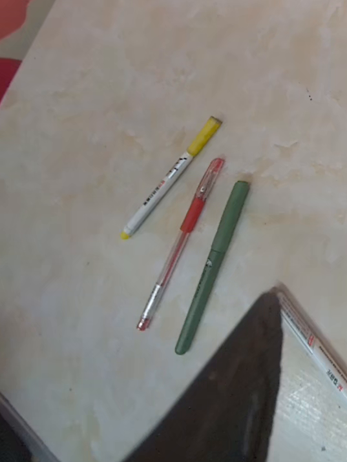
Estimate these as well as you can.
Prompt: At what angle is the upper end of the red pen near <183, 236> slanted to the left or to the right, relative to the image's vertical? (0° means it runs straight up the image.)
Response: right by 24 degrees

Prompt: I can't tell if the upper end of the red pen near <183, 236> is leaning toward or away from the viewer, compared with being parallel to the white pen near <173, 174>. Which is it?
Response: away

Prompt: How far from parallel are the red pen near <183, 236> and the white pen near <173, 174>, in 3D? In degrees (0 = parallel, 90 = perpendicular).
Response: 20 degrees

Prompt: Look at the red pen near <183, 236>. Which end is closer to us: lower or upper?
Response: upper

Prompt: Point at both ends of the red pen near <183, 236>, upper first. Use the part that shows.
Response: <219, 157> and <140, 330>

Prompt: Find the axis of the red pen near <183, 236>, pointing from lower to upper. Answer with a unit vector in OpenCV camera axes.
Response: [0.36, -0.90, -0.26]

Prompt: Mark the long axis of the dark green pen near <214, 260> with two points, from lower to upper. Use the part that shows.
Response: <179, 354> and <243, 180>

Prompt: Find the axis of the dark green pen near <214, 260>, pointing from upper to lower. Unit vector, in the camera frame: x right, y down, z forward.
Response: [-0.31, 0.93, 0.22]

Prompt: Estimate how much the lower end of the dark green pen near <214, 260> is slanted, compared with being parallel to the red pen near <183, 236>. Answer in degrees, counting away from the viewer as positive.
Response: -2

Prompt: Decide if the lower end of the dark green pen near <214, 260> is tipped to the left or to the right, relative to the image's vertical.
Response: left

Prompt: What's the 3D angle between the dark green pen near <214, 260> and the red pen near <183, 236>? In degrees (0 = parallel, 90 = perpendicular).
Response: 4 degrees

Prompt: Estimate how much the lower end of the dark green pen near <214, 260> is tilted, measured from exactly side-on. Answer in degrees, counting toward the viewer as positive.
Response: -15

